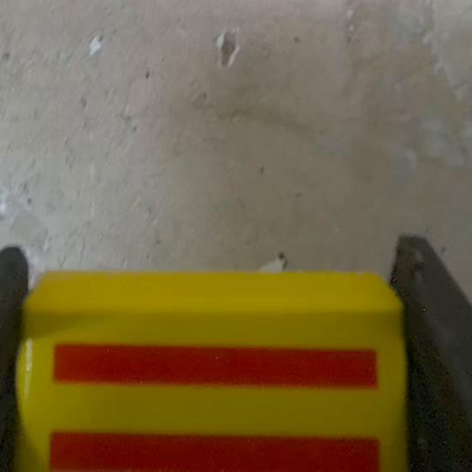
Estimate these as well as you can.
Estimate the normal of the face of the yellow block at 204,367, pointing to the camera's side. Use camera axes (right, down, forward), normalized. [0.00, 0.15, -0.99]
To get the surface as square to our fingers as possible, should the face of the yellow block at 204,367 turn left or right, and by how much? Turn it 5° right.
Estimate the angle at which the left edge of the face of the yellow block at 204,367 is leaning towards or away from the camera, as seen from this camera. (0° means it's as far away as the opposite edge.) 3° away from the camera.
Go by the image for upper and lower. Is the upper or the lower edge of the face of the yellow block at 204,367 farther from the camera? The lower edge.
